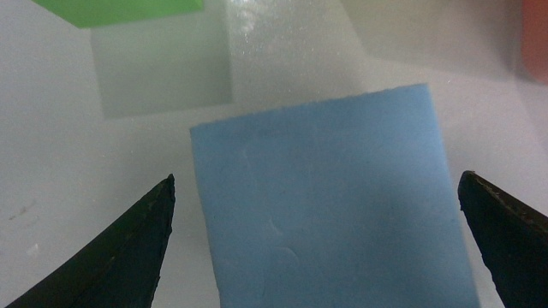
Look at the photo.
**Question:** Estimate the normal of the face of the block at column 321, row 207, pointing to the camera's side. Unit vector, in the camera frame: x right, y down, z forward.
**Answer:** [-0.09, -0.01, -1.00]

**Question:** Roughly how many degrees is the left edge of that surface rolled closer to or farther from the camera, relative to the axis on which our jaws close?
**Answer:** 5 degrees farther from the camera

